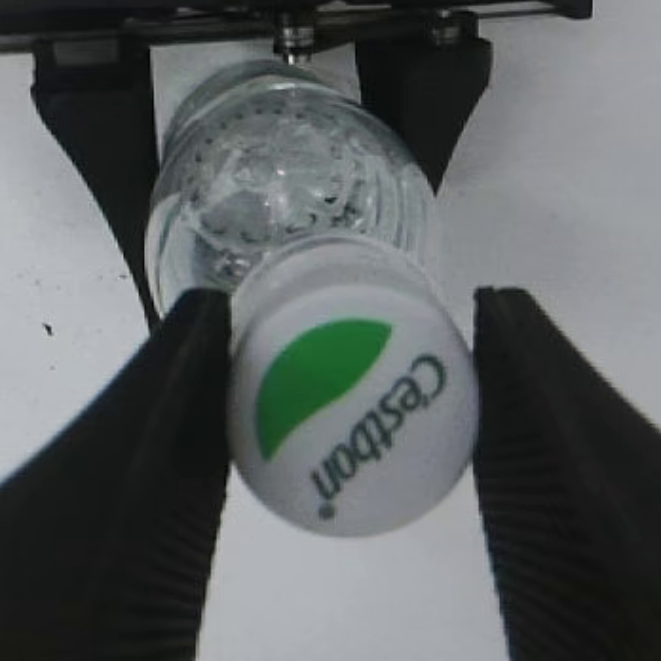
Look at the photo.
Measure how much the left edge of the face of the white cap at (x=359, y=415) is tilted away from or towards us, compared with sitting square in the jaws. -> 0°
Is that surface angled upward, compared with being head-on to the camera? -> no
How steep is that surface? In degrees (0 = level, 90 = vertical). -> 9°
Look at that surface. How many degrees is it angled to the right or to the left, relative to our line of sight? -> 1° right
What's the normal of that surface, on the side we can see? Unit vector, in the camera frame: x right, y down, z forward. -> x=-0.01, y=0.33, z=-0.94
